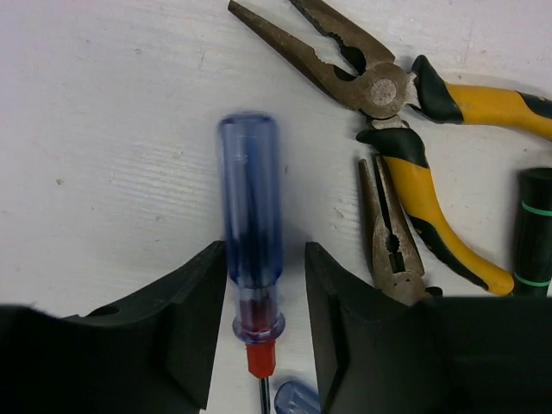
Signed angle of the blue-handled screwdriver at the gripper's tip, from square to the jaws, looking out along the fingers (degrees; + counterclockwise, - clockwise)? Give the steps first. Ends: upper column 244, row 113; lower column 264, row 413
Axis, lower to upper (right, down, forward): x=-0.04, y=-0.96, z=-0.28
Fingers: x=0.00, y=-0.77, z=0.64
Result: 2
